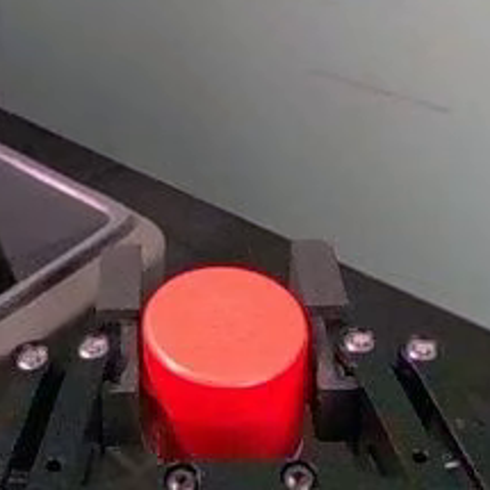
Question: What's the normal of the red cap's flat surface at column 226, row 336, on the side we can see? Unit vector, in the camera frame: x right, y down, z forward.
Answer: x=0.02, y=-0.81, z=-0.59

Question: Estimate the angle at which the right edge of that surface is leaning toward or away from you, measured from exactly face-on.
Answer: away from me by 2°

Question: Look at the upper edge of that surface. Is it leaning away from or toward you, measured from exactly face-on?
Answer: away from me

